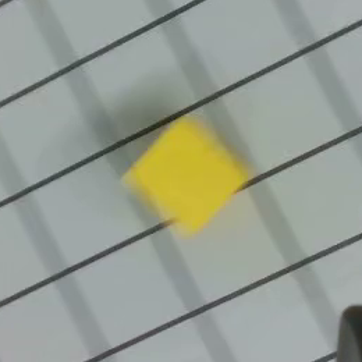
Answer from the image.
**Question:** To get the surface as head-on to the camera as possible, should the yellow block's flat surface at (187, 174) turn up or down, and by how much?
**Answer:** 0°

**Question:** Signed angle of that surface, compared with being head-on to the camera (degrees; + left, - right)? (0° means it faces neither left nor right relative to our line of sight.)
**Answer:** 7

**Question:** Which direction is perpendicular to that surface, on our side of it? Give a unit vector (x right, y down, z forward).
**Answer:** (-0.14, 0.00, -0.99)

